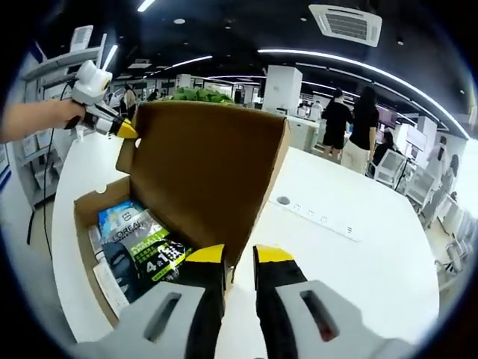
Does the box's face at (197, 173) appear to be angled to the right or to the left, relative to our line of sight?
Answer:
left
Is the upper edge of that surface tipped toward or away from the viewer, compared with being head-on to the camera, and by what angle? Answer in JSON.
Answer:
{"direction": "away", "degrees": 4}
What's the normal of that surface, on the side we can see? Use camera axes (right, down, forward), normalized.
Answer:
(-0.48, -0.02, -0.88)
